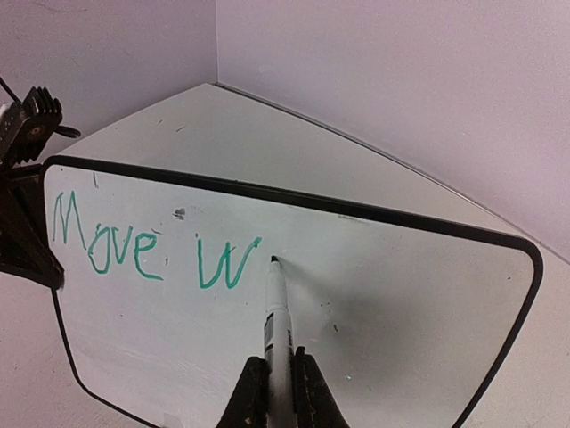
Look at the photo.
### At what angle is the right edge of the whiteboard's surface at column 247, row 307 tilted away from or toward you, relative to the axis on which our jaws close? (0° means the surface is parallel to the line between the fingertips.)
Toward me by 11°.

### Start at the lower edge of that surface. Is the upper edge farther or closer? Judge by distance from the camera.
Closer.

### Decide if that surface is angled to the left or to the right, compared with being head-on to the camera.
To the left.

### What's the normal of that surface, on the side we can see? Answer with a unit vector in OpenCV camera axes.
(-0.17, 0.22, -0.96)

